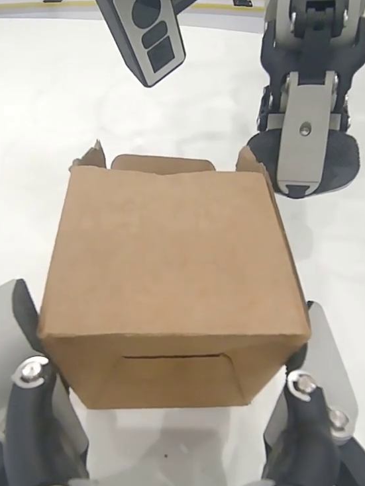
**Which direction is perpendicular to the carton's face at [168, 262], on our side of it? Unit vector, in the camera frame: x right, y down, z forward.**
[0.07, -0.68, -0.73]

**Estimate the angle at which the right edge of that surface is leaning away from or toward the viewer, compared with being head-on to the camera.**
3° away from the viewer

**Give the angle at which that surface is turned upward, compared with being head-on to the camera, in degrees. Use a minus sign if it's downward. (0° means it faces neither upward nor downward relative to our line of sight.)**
39

